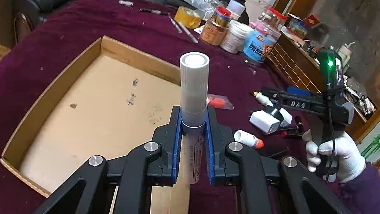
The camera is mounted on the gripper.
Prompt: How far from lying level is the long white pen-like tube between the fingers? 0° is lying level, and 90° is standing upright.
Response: 65 degrees.

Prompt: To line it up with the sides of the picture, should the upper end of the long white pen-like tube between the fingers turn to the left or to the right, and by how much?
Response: Turn it 1 degree to the left.

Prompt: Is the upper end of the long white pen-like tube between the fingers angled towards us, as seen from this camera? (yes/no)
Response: Yes.

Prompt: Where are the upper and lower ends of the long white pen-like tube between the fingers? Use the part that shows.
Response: 195,52 and 192,183

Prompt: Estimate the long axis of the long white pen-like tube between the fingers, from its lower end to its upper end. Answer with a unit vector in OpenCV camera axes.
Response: x=0.00, y=-0.75, z=-0.67

